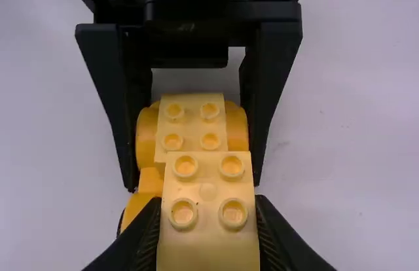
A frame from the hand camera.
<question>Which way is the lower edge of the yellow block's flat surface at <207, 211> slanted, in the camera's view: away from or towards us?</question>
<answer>towards</answer>
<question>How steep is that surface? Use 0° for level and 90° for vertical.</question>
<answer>3°</answer>
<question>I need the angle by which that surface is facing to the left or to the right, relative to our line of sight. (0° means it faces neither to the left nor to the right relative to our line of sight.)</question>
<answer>0°</answer>
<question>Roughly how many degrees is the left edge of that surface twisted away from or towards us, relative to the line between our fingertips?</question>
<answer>towards by 2°</answer>
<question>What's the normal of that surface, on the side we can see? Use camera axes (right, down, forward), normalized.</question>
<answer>x=0.01, y=-0.53, z=-0.85</answer>
